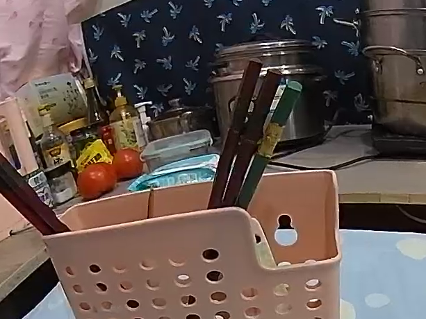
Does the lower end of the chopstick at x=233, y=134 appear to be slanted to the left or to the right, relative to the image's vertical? Left.
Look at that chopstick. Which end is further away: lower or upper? Lower.
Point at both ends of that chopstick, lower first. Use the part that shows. x=213, y=209 and x=256, y=60
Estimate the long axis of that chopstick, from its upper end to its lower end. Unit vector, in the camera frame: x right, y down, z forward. (-0.21, 0.91, 0.35)
